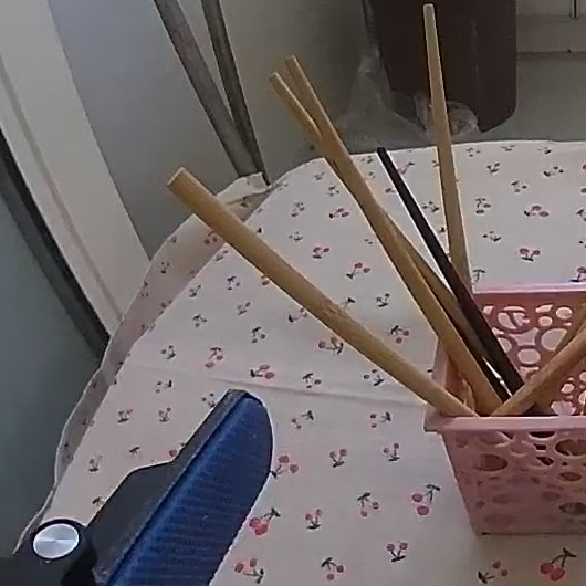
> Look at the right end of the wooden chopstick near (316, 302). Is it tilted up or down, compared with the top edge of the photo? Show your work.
Ends: right (467, 419); left (172, 176)
Result: Down
